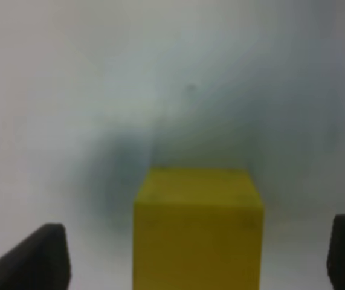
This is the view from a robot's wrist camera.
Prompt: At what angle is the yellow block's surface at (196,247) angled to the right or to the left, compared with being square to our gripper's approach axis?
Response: 4 deg left.

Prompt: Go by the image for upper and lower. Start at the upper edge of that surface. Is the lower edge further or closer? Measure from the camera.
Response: Further.

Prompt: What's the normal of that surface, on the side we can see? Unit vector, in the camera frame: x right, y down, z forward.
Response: (-0.08, 0.09, -0.99)

